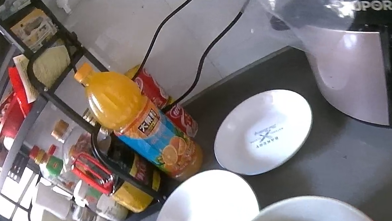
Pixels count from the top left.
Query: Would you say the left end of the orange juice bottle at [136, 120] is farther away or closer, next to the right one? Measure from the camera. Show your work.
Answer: Ends: left [80, 67]; right [197, 171]
Axis, right to left (right, down, forward): (-0.63, -0.66, -0.41)
Result: Closer.
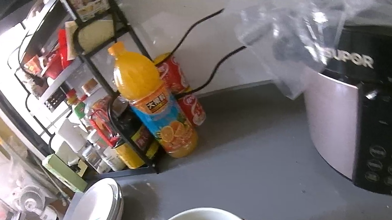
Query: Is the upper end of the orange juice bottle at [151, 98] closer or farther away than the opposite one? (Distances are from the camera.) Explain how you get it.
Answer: Ends: upper [114, 44]; lower [189, 153]
Axis, lower to upper (right, down, forward): (-0.47, -0.80, -0.38)
Result: Closer.
